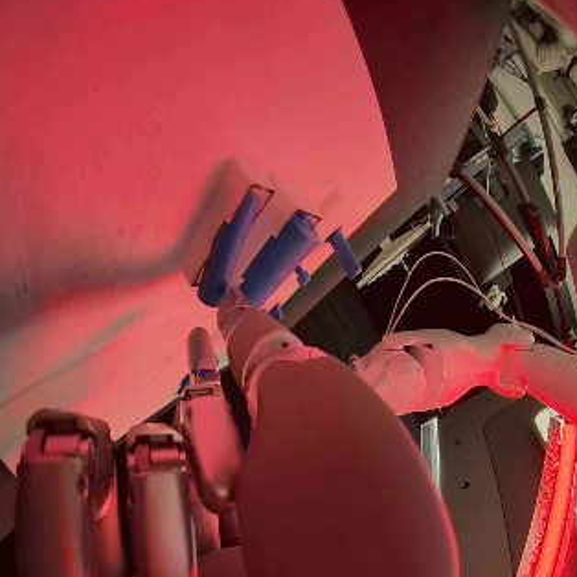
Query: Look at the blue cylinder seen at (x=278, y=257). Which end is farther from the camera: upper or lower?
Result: lower
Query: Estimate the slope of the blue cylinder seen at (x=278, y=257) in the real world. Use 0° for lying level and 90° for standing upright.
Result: 3 degrees
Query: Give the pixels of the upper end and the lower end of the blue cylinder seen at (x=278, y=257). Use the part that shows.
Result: (x=314, y=221) and (x=244, y=295)
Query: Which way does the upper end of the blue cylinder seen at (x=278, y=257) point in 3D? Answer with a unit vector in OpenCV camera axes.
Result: (0.74, -0.58, -0.33)
